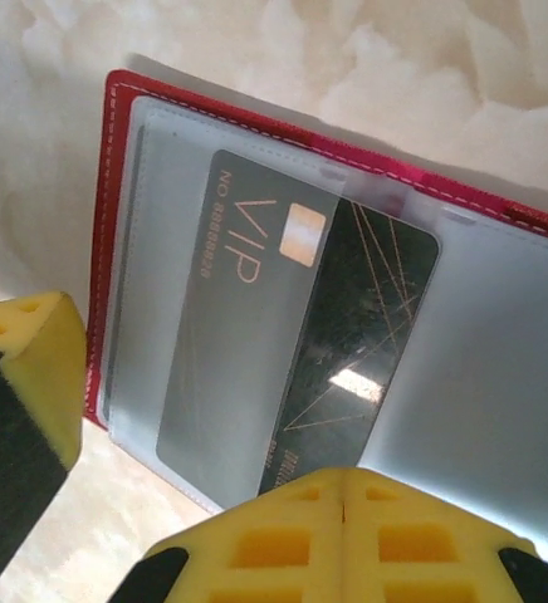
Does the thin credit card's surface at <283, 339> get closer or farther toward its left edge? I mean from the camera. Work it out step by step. Normal (right, down, forward): x=-0.57, y=0.19, z=-0.80
Result: Farther
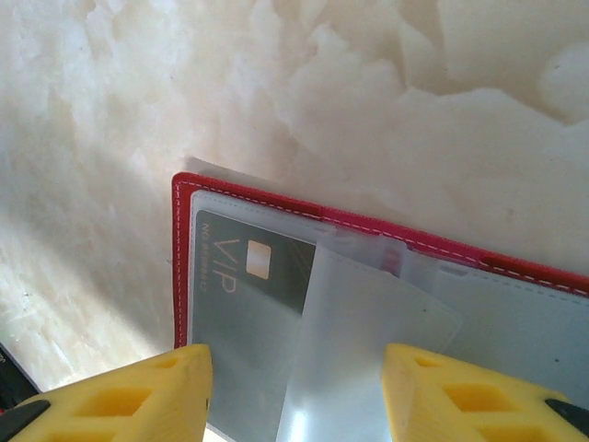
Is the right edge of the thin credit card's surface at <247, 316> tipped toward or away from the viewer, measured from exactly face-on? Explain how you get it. Normal (right, down, forward): x=-0.56, y=0.18, z=-0.81
Result: Toward the viewer
